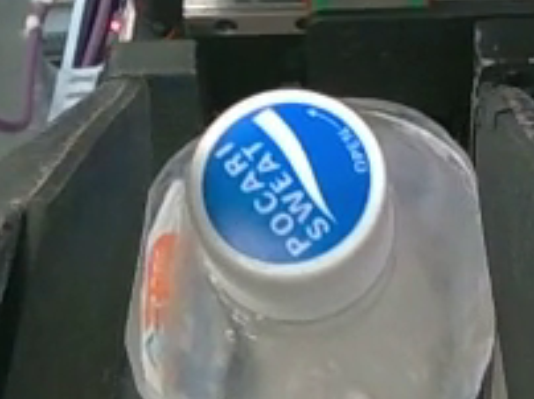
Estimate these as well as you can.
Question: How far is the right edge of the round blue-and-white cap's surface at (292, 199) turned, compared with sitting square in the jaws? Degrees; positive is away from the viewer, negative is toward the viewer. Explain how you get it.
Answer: Normal (right, down, forward): x=-0.11, y=-0.08, z=-0.99
Line between the fingertips: x=1.00, y=0.01, z=-0.05
Result: -4

